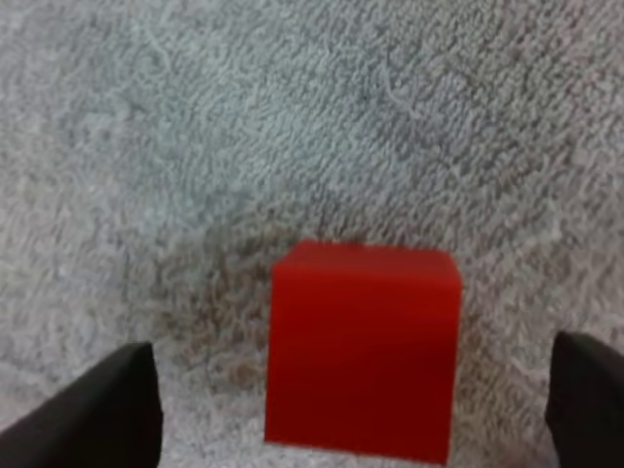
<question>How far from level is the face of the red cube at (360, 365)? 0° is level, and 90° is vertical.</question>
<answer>4°</answer>
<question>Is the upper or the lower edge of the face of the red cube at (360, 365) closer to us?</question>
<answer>the upper edge</answer>
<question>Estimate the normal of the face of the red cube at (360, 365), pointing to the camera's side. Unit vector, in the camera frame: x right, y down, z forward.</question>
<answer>x=-0.12, y=0.09, z=-0.99</answer>
